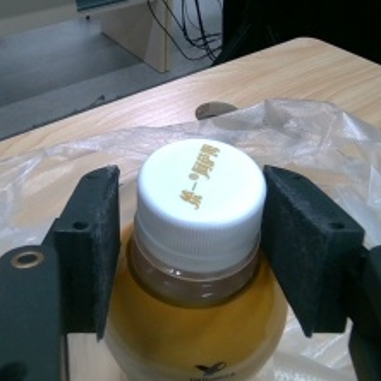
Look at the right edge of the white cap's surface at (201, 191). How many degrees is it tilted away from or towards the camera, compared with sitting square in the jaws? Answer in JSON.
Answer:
{"direction": "away", "degrees": 5}
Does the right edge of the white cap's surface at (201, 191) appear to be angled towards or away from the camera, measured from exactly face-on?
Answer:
away
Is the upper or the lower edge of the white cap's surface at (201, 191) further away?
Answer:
upper
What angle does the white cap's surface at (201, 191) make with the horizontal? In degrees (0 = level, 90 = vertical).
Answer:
7°
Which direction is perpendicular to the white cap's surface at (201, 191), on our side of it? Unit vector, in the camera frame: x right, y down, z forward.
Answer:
(0.16, -0.63, -0.76)
